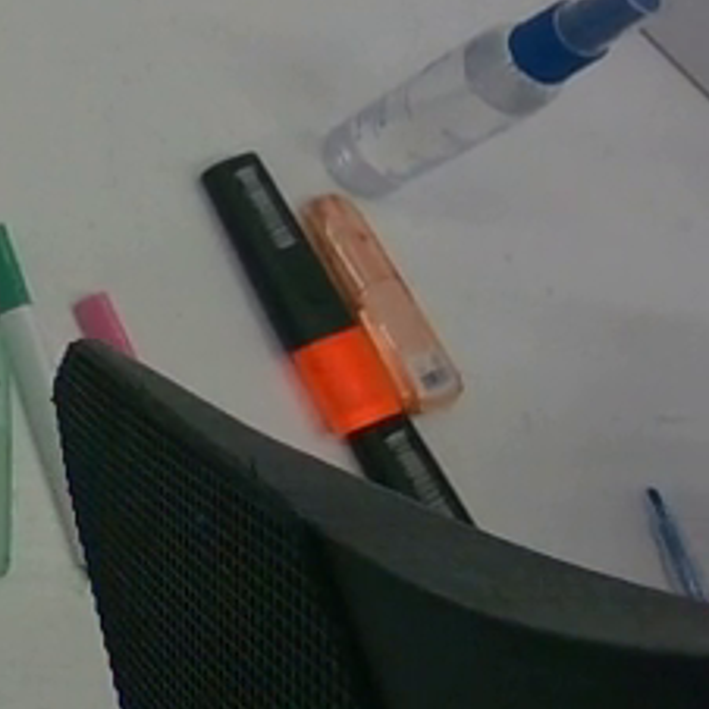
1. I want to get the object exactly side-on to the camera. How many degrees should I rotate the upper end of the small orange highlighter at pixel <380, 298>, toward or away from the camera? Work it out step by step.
Ends: upper <319, 195>; lower <444, 407>
Axis, lower to upper (right, down, forward): [-0.45, -0.89, 0.06]
Result: Turn it toward the camera by 5 deg
